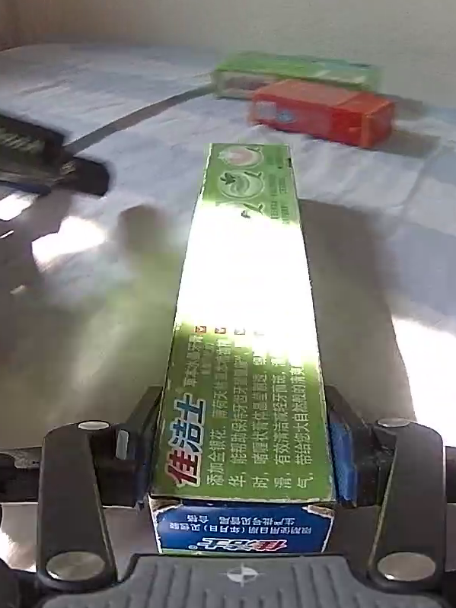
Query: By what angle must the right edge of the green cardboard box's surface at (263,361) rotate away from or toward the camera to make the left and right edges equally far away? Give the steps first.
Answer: Normal (right, down, forward): x=-0.01, y=-0.79, z=-0.61
Result: Turn it toward the camera by 2°
